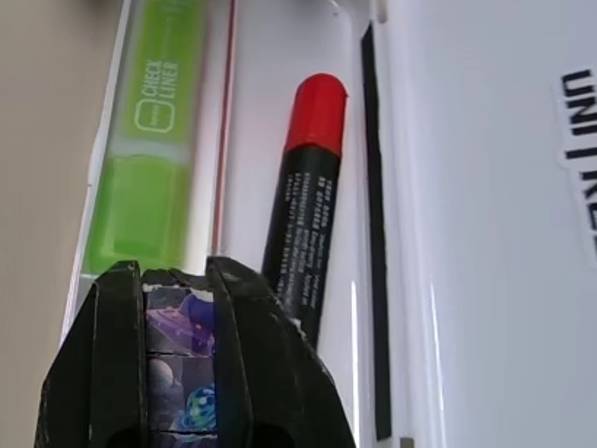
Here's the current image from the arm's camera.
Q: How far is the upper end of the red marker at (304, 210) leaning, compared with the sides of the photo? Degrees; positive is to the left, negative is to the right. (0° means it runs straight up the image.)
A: -7
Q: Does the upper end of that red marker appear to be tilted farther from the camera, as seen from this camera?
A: yes
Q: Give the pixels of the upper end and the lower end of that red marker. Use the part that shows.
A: (322, 74) and (287, 340)
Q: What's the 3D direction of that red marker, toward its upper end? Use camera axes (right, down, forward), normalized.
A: [0.11, -0.87, 0.47]
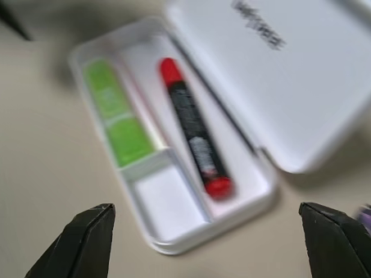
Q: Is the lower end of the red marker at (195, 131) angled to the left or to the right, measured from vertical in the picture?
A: to the right
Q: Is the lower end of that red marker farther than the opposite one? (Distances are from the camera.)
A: no
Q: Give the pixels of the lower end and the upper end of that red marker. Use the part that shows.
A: (223, 199) and (165, 58)
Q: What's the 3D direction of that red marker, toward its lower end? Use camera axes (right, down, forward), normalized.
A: [0.29, 0.75, -0.60]
